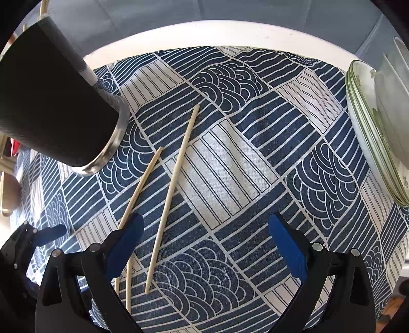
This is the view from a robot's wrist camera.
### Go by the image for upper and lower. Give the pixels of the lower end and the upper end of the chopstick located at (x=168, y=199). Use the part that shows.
(x=147, y=294) and (x=198, y=104)

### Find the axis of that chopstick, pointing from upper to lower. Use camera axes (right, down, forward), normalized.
x=-0.24, y=0.94, z=-0.24

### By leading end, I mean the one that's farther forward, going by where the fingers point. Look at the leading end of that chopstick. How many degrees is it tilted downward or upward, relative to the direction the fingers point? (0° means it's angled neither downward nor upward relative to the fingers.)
62° up

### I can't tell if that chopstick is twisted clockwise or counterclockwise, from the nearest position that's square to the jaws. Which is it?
CW

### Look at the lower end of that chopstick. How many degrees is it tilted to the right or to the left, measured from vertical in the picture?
15° left

